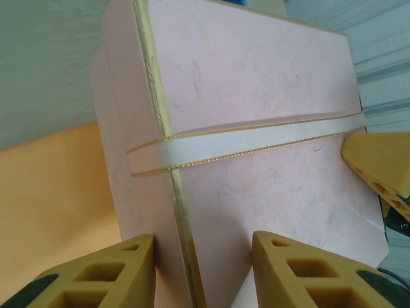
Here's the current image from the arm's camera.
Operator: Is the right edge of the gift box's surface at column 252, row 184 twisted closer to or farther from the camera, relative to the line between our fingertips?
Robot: Farther from the camera
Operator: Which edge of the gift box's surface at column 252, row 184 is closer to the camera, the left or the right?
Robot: The left edge
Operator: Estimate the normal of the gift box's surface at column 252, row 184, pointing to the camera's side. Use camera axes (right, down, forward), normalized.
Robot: (0.60, -0.07, -0.79)
